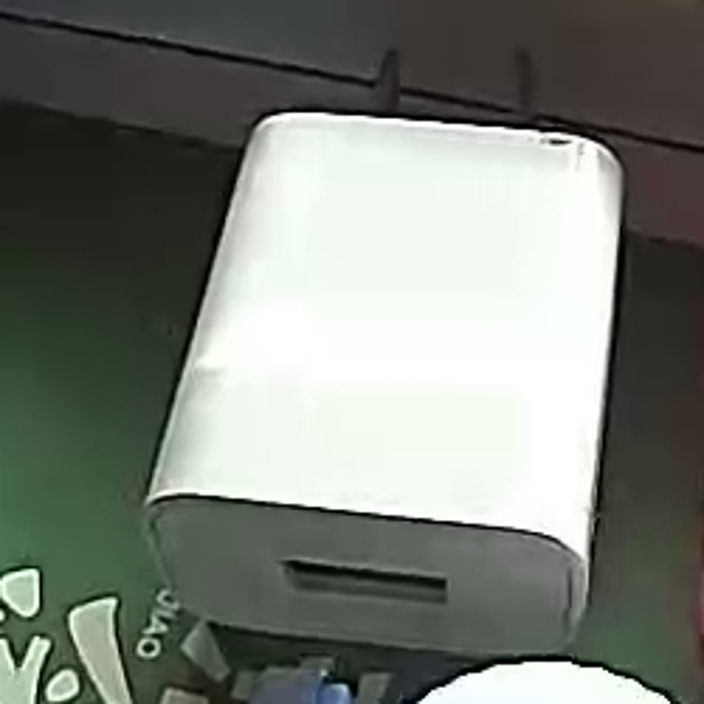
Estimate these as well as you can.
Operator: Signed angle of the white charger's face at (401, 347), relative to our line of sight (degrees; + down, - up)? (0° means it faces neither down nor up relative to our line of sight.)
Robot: -37
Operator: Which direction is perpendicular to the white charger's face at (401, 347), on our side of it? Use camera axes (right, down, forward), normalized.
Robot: (-0.06, -0.59, -0.80)
